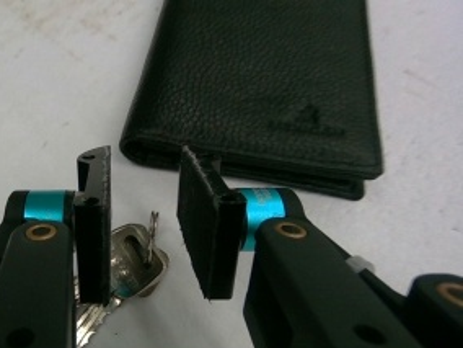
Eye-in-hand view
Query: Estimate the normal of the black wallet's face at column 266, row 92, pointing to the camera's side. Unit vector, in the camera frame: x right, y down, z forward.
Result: (0.17, -0.50, -0.85)
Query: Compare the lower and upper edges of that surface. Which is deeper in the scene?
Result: upper
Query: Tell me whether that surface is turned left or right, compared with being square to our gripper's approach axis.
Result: left
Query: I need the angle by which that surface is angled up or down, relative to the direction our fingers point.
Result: up by 44°
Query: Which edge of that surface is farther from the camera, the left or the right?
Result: right
